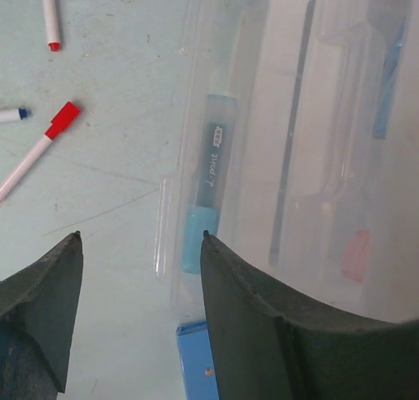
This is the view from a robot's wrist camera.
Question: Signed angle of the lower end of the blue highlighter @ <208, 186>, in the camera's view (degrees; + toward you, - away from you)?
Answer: 3

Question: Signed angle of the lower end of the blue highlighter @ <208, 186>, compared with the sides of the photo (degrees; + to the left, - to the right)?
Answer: 13

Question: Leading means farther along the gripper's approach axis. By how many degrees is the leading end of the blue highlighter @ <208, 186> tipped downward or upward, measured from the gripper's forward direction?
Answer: up by 40°

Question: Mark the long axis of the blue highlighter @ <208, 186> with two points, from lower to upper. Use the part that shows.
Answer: <188, 273> and <229, 96>

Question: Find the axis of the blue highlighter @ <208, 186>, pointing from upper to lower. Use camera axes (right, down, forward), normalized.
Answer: (-0.22, 0.97, -0.02)

